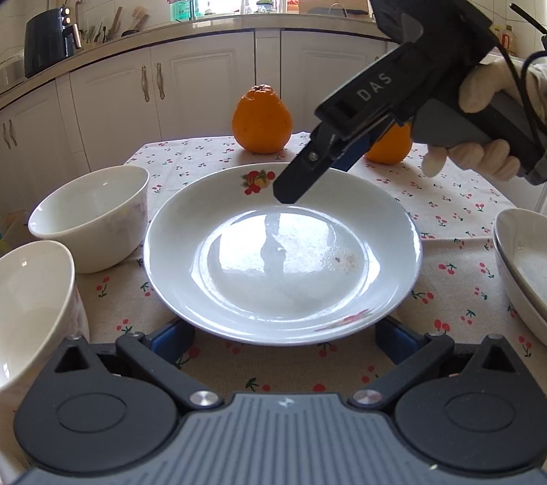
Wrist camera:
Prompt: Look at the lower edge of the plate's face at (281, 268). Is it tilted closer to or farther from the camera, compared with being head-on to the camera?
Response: closer

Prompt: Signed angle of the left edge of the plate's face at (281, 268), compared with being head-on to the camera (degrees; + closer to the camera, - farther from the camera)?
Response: 1

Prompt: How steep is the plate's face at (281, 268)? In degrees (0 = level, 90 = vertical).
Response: 1°

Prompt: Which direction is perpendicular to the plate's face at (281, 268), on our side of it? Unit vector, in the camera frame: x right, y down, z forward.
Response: x=0.00, y=-0.77, z=-0.64

